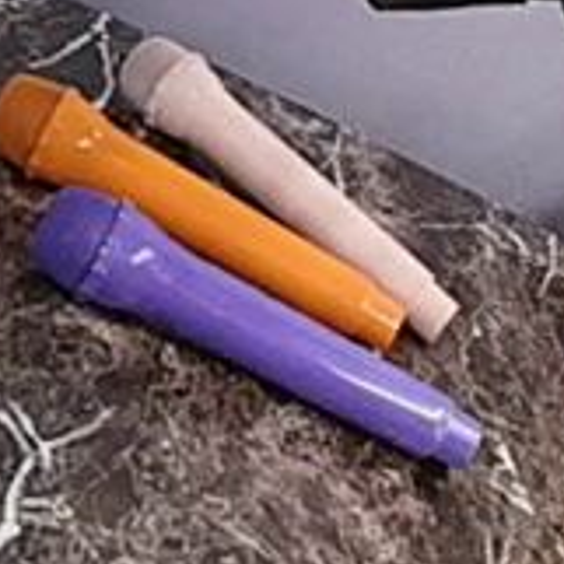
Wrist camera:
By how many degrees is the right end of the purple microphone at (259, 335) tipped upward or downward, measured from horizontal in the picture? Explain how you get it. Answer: Ends: right (473, 455); left (44, 218)
Result: 29 deg down.
